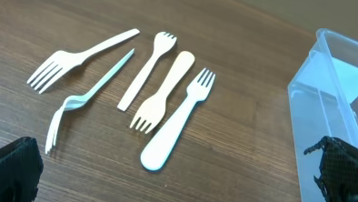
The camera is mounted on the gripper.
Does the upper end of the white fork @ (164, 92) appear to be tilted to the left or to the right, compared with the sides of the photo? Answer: Right
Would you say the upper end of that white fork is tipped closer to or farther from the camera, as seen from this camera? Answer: Farther
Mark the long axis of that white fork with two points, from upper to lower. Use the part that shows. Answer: (189, 52) and (138, 132)
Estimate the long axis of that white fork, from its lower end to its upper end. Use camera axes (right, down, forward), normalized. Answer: (0.34, -0.61, 0.72)
